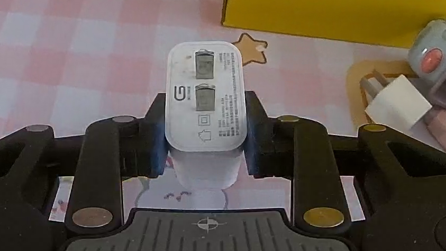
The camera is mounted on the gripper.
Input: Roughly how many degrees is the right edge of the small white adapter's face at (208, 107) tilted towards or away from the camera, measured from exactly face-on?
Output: towards by 2°
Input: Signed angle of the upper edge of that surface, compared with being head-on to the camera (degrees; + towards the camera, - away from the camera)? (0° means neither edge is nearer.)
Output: -28
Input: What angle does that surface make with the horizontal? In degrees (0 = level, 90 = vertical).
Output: 7°
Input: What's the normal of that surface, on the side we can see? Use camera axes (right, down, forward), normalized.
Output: (0.01, -0.42, -0.91)
